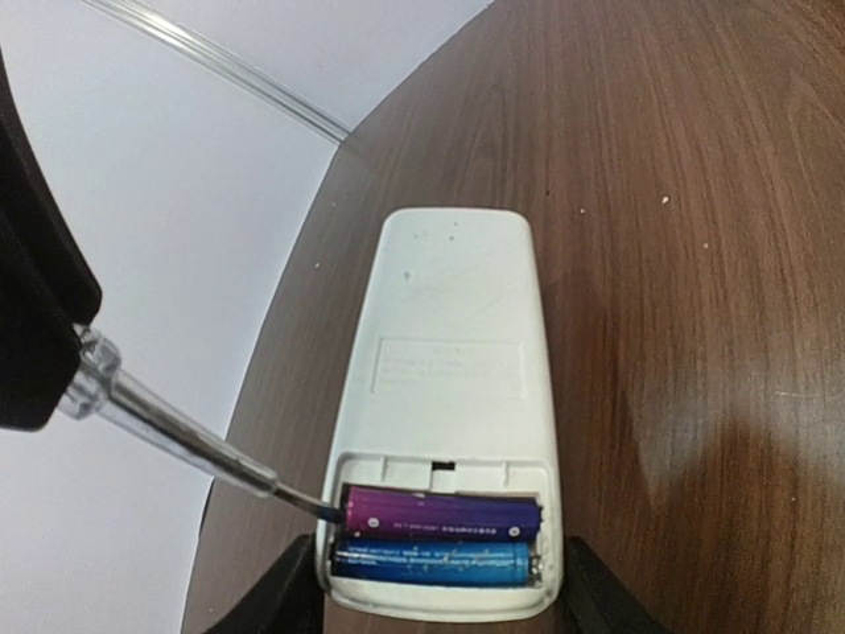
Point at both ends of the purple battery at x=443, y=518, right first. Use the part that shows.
x=540, y=523 and x=346, y=507
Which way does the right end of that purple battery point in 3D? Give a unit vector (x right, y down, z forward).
(0.99, 0.07, -0.09)
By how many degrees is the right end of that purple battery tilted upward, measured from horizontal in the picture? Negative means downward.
-5
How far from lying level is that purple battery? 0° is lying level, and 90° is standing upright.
48°.
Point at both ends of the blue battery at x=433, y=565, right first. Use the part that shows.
x=534, y=565 and x=333, y=557
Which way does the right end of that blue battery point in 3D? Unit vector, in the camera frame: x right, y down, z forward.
(1.00, 0.03, -0.06)
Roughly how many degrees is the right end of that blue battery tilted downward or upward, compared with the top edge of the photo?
Down by 2°.
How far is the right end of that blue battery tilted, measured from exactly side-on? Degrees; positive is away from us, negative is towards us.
-1
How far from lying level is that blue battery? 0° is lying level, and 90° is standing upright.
48°.
